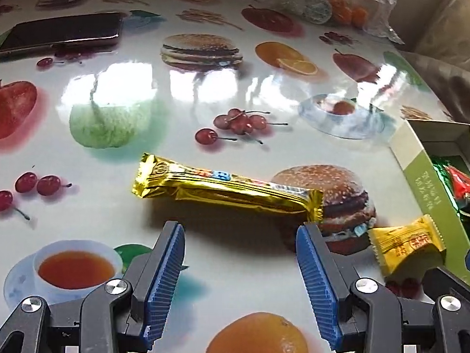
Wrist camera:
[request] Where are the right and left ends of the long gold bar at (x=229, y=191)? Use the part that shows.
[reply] (x=324, y=208) and (x=134, y=171)
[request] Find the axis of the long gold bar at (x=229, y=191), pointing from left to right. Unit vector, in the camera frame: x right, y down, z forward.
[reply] [0.98, 0.19, 0.06]
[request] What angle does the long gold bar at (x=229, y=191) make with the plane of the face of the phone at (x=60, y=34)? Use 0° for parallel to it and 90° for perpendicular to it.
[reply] 1°
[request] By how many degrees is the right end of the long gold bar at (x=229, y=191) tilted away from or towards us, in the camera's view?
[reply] away from us by 3°
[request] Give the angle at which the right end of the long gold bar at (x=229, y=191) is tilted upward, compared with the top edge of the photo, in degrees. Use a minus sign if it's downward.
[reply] -11
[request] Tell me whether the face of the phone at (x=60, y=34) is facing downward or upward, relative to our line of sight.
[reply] upward
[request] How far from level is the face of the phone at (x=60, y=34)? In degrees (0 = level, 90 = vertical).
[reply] 2°
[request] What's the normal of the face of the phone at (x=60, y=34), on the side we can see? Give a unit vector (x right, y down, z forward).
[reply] [0.18, -0.54, -0.82]
